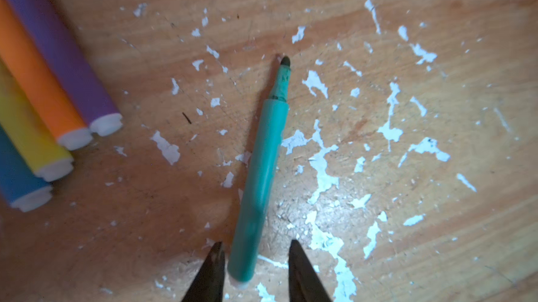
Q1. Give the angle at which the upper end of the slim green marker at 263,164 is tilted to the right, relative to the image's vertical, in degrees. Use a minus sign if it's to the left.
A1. 12

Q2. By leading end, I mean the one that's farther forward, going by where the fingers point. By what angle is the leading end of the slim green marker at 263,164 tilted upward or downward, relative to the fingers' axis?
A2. 60 deg upward

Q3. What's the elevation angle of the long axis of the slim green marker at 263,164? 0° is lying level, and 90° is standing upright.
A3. 2 deg

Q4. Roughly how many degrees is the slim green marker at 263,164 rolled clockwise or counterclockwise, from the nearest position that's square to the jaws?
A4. 15 deg clockwise

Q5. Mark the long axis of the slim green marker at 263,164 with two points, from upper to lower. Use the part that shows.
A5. 286,56 and 237,286

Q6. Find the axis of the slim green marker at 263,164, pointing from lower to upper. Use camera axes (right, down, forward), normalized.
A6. (0.22, -0.97, 0.02)

